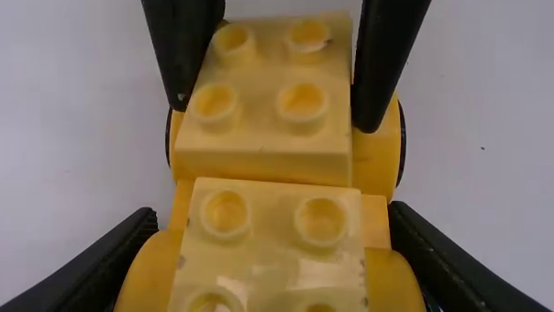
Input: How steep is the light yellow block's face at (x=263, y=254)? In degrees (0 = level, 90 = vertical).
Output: 2°
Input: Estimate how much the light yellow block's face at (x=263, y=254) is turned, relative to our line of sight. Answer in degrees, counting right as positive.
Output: -4
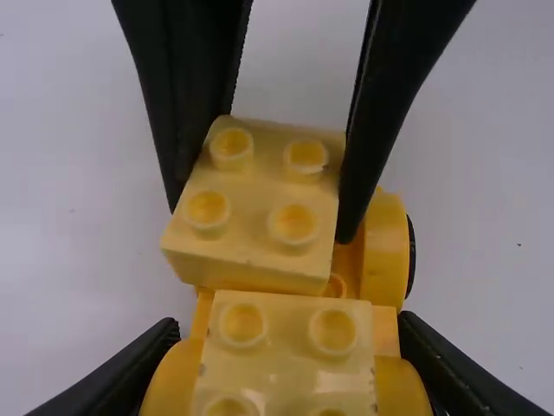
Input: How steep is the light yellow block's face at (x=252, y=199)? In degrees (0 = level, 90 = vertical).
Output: 6°
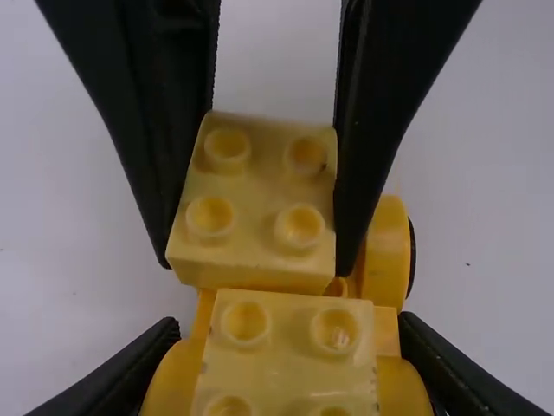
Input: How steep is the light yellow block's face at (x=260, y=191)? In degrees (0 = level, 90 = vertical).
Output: 17°
